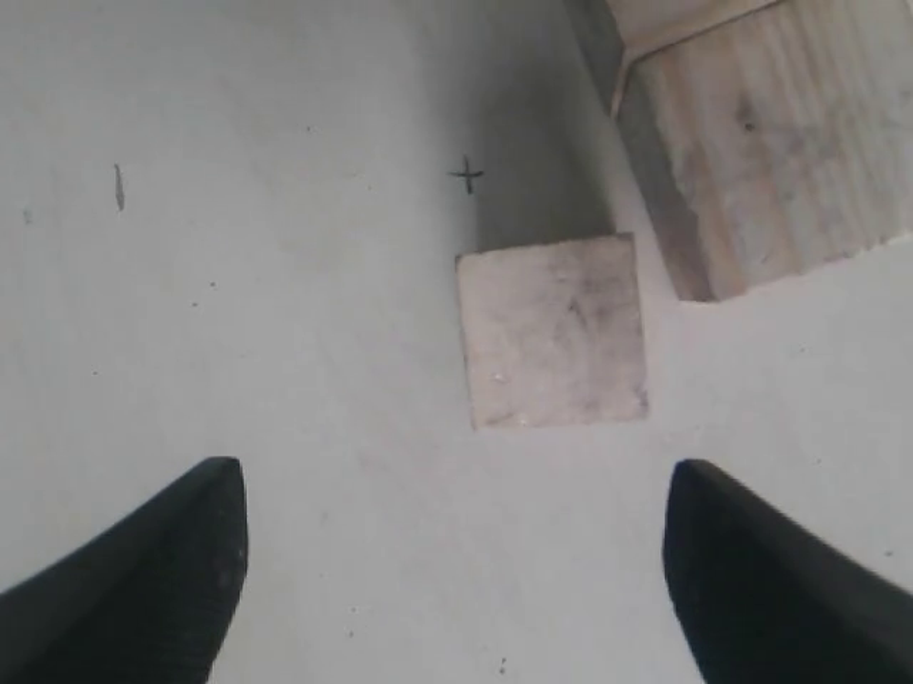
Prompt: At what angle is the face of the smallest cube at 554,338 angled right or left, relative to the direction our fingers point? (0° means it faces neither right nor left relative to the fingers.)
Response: left by 12 degrees

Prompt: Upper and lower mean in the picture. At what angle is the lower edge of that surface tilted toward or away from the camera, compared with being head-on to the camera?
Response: away by 4 degrees

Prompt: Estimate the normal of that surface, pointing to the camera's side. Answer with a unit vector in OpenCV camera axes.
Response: (-0.18, 0.07, -0.98)

